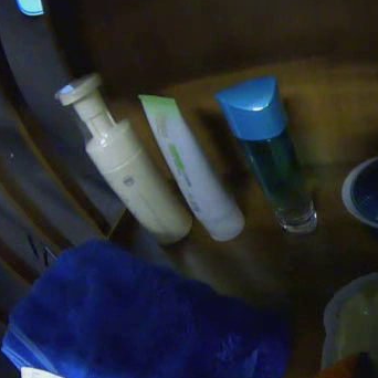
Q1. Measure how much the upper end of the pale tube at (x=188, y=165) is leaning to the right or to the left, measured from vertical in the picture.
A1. 29 deg left.

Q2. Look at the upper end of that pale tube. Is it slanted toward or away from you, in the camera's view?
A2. Toward.

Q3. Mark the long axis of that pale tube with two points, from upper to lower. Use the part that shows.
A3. (x=151, y=90) and (x=233, y=237)

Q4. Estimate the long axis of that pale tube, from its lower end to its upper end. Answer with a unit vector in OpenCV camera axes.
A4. (-0.46, -0.81, -0.36)

